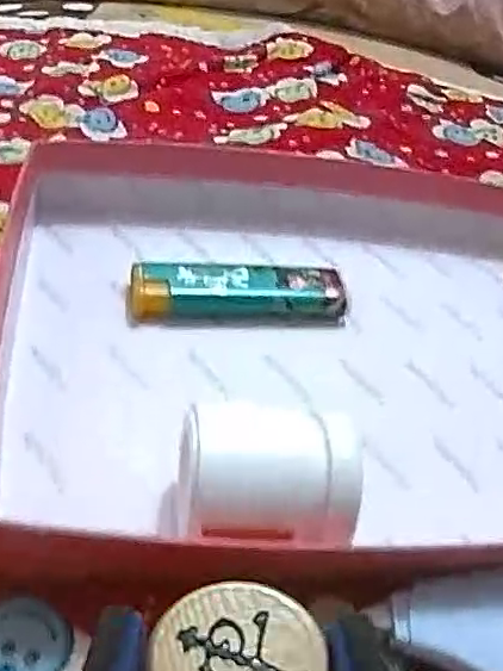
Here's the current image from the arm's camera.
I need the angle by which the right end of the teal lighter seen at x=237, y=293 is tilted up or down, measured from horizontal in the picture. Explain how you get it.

Ends: right x=347, y=296; left x=127, y=292
Result: Down by 1 degree

